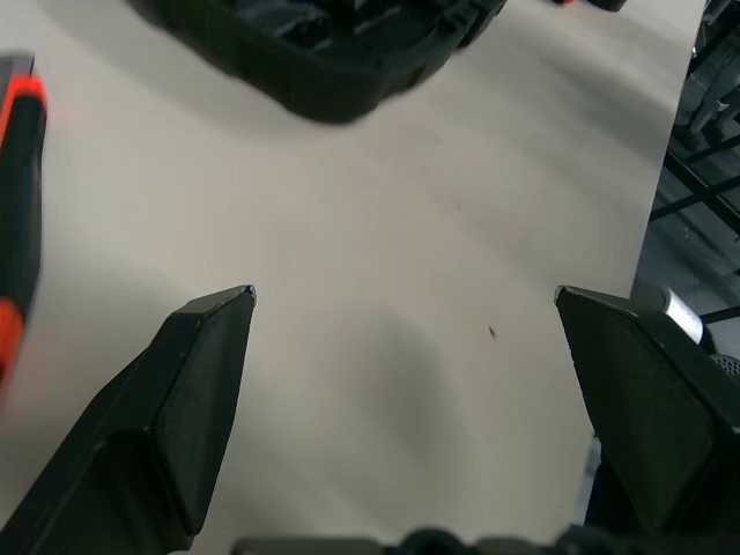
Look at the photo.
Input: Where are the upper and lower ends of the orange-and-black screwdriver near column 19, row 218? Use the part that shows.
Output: column 26, row 53 and column 12, row 376
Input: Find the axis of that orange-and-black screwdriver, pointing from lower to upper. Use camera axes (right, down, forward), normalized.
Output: (-0.29, -0.85, 0.43)
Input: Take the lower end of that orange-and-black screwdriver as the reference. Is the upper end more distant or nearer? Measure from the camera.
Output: More distant
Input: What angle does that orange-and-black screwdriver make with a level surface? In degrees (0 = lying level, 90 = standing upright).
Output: 2°
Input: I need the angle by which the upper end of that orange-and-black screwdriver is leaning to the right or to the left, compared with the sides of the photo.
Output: 3° right
